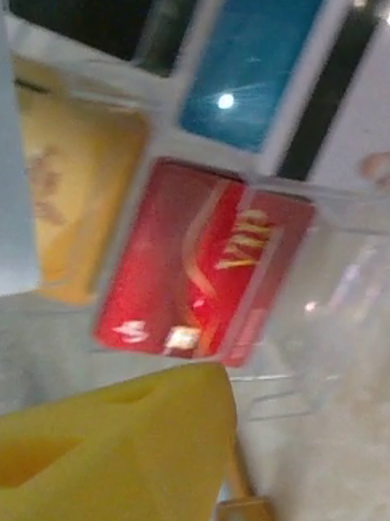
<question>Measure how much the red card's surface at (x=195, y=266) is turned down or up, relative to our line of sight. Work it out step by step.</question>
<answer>Normal (right, down, forward): x=-0.13, y=0.60, z=-0.79
Result: Down by 38 degrees</answer>
